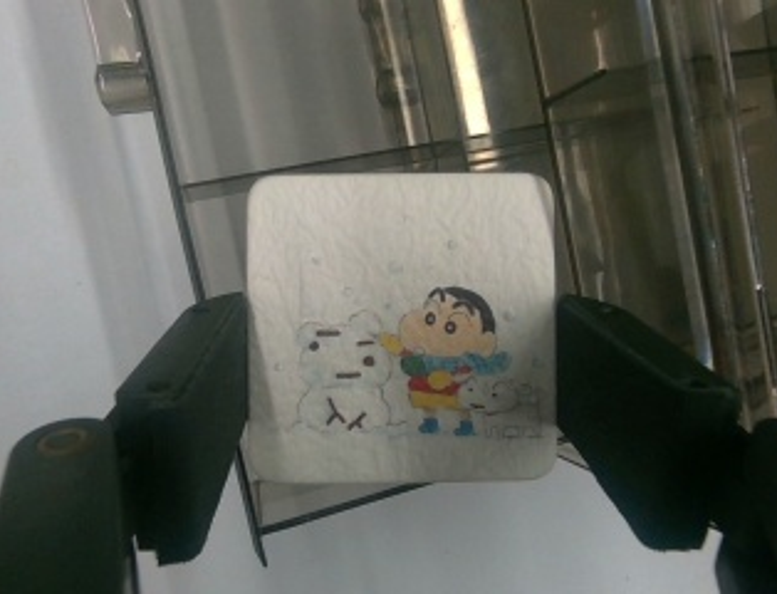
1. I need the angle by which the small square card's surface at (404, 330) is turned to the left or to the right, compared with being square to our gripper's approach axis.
4 degrees to the left
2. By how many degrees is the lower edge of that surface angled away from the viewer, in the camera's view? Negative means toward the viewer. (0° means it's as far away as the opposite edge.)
4
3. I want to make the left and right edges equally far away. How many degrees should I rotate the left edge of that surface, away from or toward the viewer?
turn it 3 degrees away from the viewer
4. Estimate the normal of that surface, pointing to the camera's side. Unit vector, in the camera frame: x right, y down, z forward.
[0.02, 0.01, -1.00]
